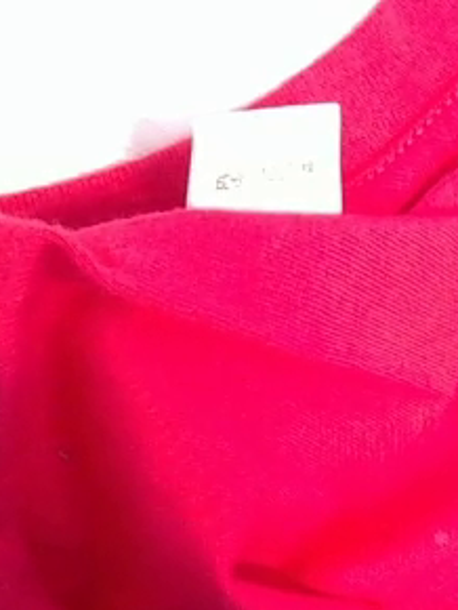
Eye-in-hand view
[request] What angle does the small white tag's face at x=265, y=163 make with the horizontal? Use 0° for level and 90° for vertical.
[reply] 15°.
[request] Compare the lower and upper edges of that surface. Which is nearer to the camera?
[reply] Lower.
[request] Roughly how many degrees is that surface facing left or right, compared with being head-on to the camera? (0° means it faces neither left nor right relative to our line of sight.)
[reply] 13° right.
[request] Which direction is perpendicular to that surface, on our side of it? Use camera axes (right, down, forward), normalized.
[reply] (0.16, -0.11, -0.98)
